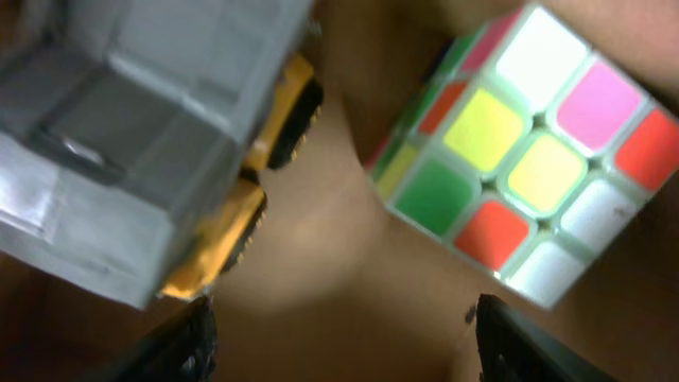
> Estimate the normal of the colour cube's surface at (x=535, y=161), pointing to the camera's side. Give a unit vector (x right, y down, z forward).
(0.03, 0.27, -0.96)
